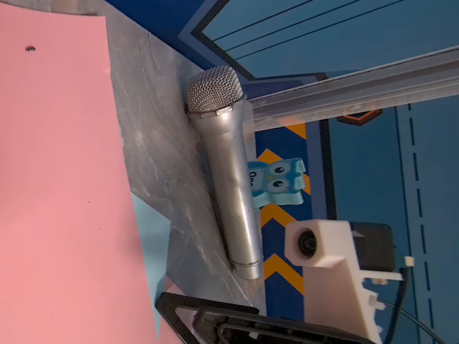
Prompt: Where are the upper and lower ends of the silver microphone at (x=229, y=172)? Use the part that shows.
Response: (x=209, y=69) and (x=249, y=279)

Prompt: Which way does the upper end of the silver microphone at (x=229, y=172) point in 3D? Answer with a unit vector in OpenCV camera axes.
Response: [-0.16, -0.87, -0.46]

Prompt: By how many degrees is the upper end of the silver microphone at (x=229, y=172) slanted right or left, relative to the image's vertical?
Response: 11 deg left

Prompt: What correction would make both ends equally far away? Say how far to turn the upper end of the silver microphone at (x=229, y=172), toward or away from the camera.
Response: turn it 30 deg away from the camera

